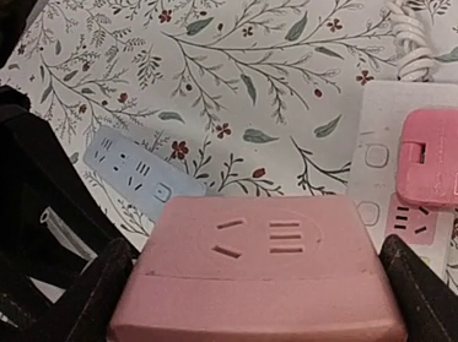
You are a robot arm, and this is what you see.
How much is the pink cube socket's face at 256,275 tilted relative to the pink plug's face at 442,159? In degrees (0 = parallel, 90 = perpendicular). 54 deg
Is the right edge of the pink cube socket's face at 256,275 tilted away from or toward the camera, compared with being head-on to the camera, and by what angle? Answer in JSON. {"direction": "toward", "degrees": 2}
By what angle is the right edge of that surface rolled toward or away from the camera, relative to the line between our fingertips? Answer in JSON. {"direction": "none", "degrees": 0}
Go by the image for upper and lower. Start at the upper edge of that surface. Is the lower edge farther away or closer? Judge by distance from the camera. closer
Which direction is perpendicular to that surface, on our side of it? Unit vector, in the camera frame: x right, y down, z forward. (-0.03, -0.92, -0.38)
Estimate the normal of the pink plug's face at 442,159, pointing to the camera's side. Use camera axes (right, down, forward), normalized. (-0.44, -0.27, -0.86)
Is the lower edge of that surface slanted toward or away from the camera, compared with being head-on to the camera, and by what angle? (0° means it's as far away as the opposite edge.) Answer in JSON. {"direction": "toward", "degrees": 16}
